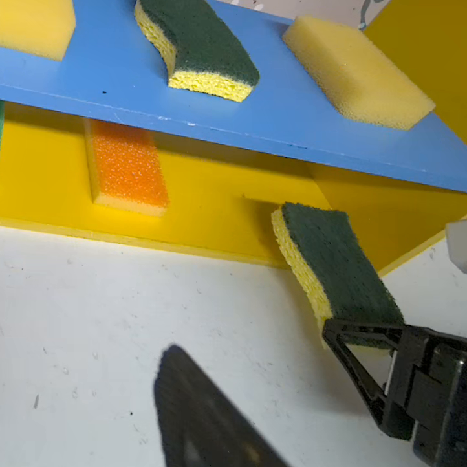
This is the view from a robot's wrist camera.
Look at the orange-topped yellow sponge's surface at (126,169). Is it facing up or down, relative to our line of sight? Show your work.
Normal (right, down, forward): x=0.56, y=-0.51, z=-0.65
Result: Up

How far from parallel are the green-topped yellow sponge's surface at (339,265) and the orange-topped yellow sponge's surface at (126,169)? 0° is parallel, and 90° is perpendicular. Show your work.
Normal (right, down, forward): x=0.55, y=-0.48, z=-0.69
Other normal: x=0.56, y=-0.51, z=-0.65
Result: 3 degrees

